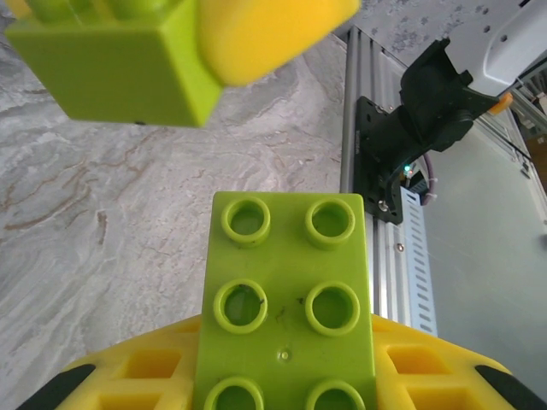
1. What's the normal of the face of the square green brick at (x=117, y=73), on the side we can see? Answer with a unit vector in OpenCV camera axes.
x=-0.25, y=0.81, z=-0.54
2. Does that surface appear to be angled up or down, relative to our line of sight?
Down
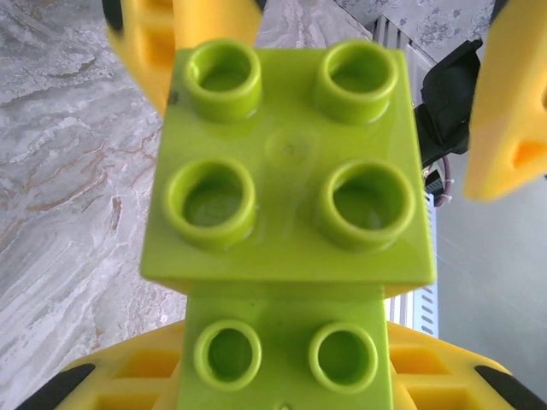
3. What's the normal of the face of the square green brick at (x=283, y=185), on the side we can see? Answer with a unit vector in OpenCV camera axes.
x=-0.02, y=-0.35, z=-0.94
